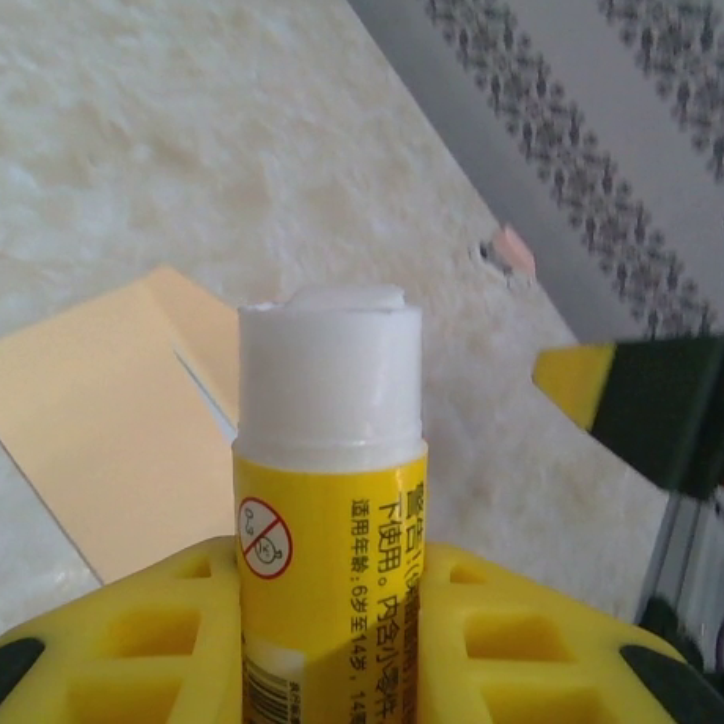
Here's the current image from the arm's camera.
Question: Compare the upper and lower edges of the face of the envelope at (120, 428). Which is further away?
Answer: Upper

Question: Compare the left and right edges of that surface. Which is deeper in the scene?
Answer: Right

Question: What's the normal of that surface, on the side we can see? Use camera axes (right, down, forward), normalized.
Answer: (0.64, -0.39, -0.66)

